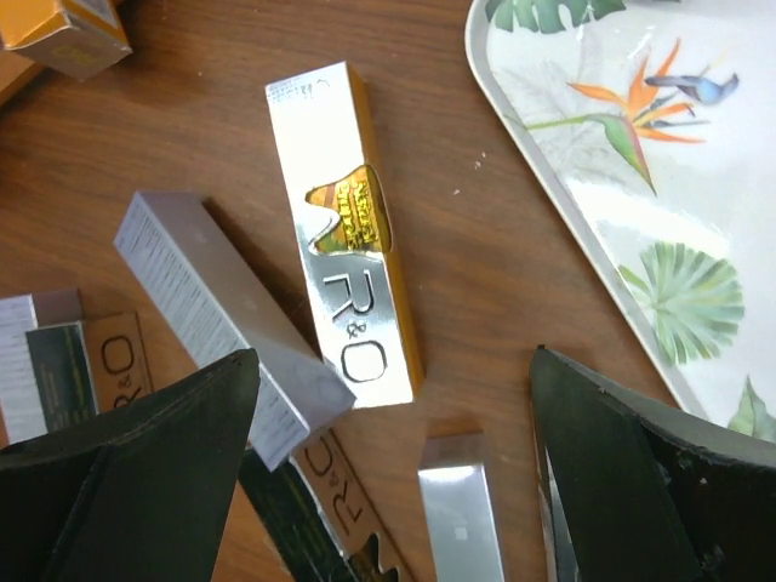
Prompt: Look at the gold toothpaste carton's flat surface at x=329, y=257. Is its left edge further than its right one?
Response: yes

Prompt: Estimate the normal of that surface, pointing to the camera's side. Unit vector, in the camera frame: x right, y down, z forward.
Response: x=-0.19, y=0.11, z=-0.98

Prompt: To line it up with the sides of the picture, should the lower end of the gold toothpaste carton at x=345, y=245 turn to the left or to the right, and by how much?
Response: turn it left by 12 degrees

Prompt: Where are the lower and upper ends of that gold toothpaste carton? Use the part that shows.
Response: x=381, y=408 and x=307, y=68

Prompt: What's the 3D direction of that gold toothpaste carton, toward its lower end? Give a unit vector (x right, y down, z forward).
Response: x=0.21, y=0.98, z=0.06

